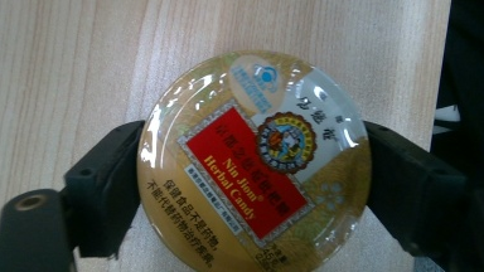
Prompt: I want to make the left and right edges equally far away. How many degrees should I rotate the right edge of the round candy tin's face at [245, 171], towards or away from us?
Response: Turn it towards us by 7 degrees

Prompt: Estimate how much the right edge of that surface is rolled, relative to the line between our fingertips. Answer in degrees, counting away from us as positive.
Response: 1

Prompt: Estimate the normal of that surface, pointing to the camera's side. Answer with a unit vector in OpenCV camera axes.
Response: x=0.10, y=0.03, z=-0.99

